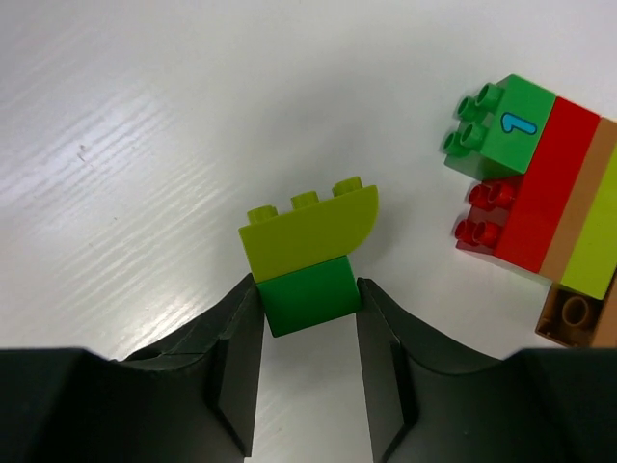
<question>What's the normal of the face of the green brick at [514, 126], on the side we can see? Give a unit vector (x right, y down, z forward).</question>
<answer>x=0.03, y=0.04, z=-1.00</answer>
